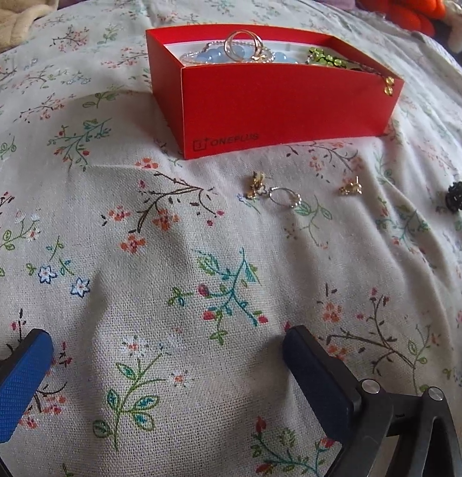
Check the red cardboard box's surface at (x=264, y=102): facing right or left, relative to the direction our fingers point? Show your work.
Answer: Normal (right, down, forward): x=0.35, y=0.80, z=-0.49
Fingers: x=-0.23, y=-0.24, z=0.94
Result: Right
